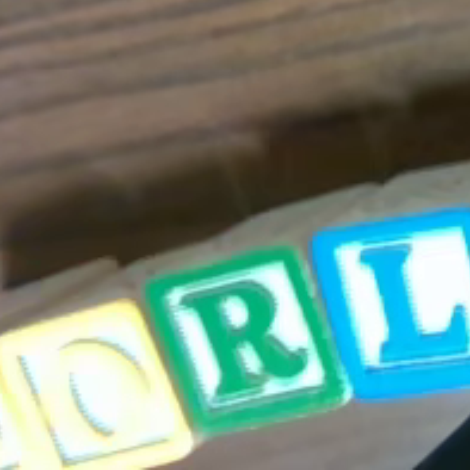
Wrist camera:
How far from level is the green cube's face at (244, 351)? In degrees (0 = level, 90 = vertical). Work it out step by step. Normal (right, down, forward): (-0.58, 0.33, -0.74)
Up: (-0.57, 0.34, -0.74)
Result: 1°
